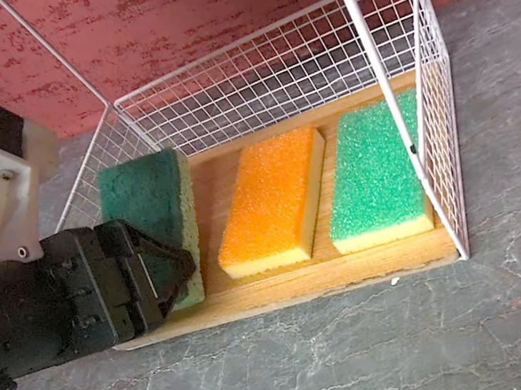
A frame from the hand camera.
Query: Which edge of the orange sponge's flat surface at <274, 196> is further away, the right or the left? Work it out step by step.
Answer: Normal (right, down, forward): (-0.56, -0.62, -0.55)
Result: The left edge.
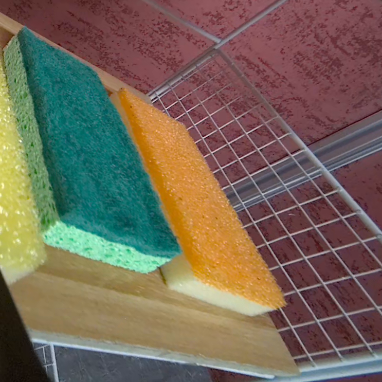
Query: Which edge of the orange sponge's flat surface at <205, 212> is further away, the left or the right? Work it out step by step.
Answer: Normal (right, down, forward): (0.80, -0.49, -0.34)
Result: The right edge.
